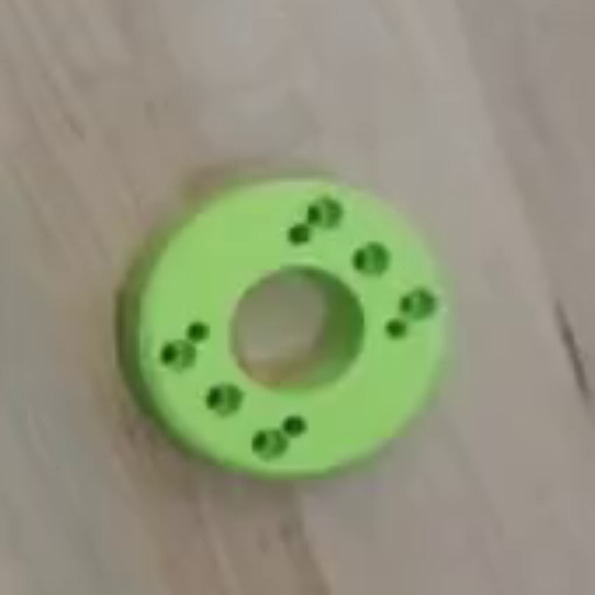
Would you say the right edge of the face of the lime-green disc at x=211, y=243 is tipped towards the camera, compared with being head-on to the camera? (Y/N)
N
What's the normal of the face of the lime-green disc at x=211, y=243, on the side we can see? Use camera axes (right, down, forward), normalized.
[0.46, 0.02, -0.89]
